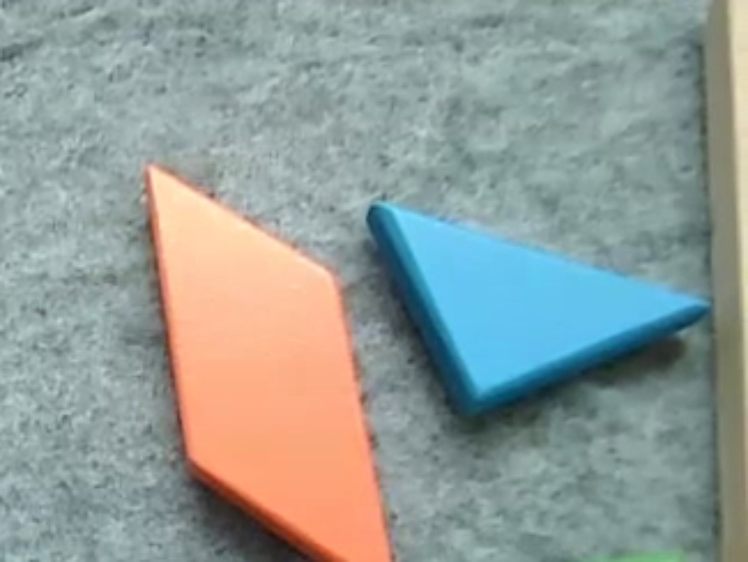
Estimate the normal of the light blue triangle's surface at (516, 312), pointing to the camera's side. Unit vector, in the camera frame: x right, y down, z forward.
[0.13, -0.42, -0.90]

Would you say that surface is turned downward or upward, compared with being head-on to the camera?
upward

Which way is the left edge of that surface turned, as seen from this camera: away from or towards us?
towards us

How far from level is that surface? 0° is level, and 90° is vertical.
0°

